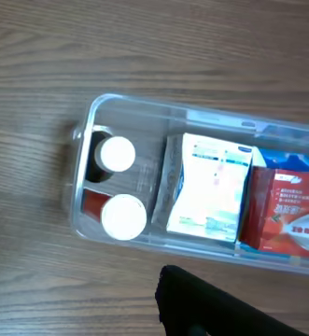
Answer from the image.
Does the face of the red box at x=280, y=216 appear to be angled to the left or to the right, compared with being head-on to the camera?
Right.
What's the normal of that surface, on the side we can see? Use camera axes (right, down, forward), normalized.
(0.47, 0.05, -0.88)
